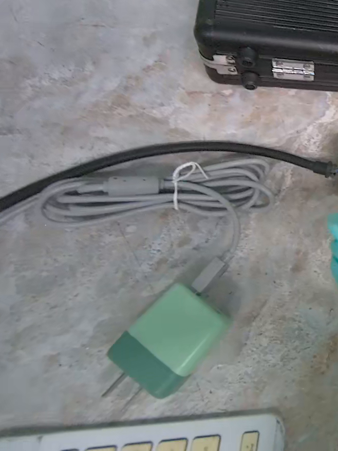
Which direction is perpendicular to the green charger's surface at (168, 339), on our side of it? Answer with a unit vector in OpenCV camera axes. (-0.30, -0.26, -0.92)
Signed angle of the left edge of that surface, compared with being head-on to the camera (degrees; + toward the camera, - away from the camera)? -17
